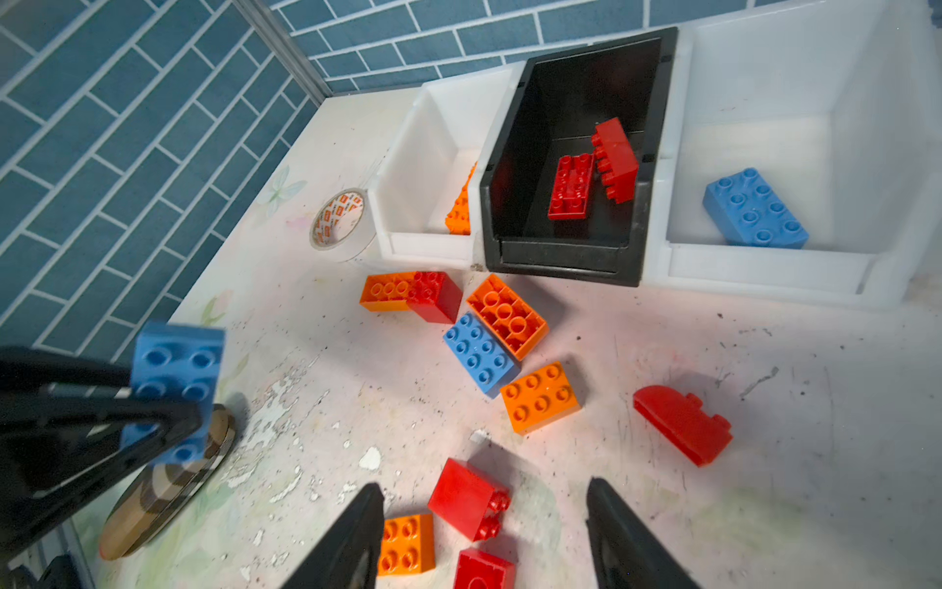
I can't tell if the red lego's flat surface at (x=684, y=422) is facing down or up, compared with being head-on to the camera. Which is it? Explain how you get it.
Normal (right, down, forward): [-0.37, -0.46, -0.80]
Result: up

